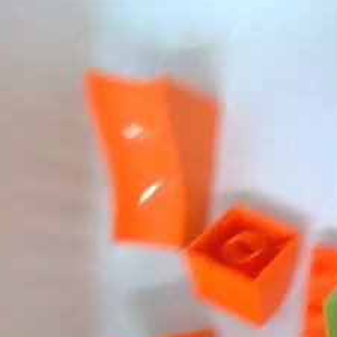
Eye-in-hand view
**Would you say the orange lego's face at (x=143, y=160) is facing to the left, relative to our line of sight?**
Yes.

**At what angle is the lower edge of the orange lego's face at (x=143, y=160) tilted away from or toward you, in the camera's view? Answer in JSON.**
{"direction": "away", "degrees": 12}

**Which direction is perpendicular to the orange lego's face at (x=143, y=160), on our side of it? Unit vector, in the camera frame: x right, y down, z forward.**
[-0.52, 0.19, -0.83]

